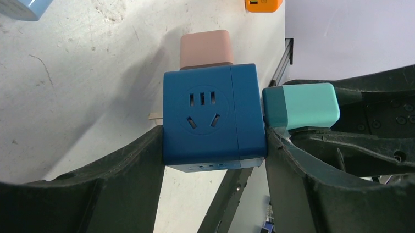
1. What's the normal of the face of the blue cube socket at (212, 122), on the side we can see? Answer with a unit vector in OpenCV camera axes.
(-0.13, -0.31, -0.94)
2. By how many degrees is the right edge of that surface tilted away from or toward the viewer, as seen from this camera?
6° toward the viewer
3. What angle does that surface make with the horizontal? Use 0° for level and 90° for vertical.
75°
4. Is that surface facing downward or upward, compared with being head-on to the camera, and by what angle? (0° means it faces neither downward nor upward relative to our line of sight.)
17° upward
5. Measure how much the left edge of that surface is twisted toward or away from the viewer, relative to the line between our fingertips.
3° away from the viewer
